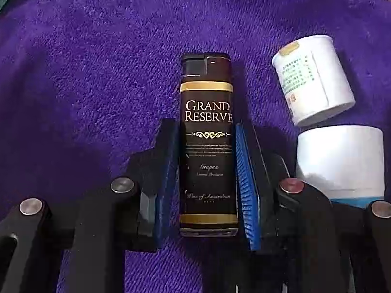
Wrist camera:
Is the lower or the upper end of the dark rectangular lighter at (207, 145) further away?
the upper end
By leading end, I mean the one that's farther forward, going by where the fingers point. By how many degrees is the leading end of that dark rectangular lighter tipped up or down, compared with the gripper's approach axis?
48° up
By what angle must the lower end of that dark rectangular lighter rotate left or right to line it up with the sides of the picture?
turn it 1° left
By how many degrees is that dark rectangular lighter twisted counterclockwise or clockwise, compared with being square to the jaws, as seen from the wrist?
1° counterclockwise
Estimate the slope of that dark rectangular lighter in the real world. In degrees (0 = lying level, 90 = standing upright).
1°
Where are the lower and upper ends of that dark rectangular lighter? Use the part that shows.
(208, 237) and (206, 52)
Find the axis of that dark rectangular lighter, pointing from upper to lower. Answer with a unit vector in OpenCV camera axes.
(0.00, 0.99, -0.15)
